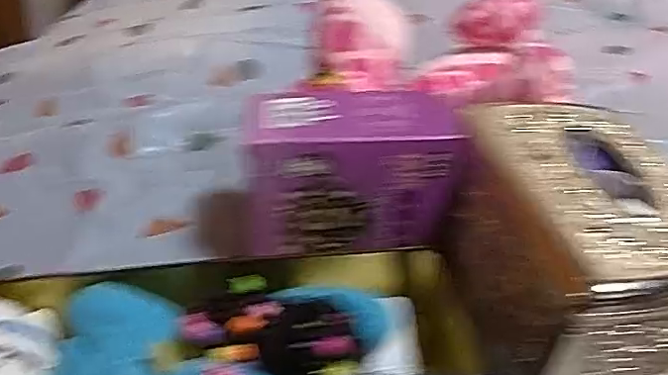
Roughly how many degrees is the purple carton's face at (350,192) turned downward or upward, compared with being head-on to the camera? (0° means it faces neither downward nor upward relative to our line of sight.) Down by 32°.
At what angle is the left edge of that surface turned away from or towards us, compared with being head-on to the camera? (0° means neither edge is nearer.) Towards by 7°.
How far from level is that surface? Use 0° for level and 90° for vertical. 85°.
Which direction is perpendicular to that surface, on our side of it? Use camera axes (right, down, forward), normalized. (0.08, 0.52, -0.85)
